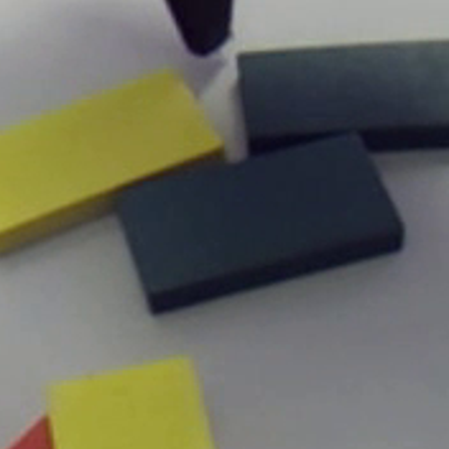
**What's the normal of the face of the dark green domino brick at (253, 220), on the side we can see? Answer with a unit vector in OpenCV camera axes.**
[-0.05, -0.62, -0.78]

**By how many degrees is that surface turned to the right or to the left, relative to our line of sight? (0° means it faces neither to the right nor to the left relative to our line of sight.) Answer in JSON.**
{"direction": "left", "degrees": 2}

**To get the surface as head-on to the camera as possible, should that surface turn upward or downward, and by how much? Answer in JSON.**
{"turn": "down", "degrees": 39}

